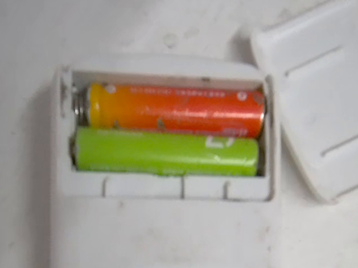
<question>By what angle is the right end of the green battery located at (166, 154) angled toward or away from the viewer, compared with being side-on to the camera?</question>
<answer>2 degrees away from the viewer.</answer>
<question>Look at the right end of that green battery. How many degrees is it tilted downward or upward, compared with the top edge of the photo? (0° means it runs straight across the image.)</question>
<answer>4 degrees downward.</answer>
